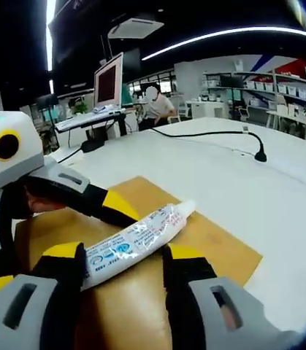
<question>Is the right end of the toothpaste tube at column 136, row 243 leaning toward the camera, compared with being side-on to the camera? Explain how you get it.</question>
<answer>Ends: right column 192, row 200; left column 74, row 278
Axis, left to right (right, down, forward): (0.75, -0.42, 0.51)
Result: No.</answer>
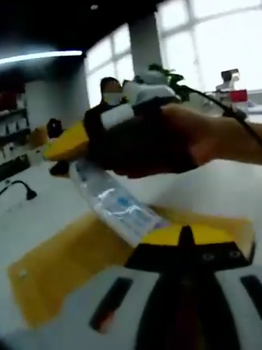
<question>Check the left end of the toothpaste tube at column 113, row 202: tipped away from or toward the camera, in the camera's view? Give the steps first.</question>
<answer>Ends: left column 74, row 161; right column 156, row 238
Axis, right to left (right, down, forward): (-0.73, -0.63, 0.27)
Result: Away.</answer>
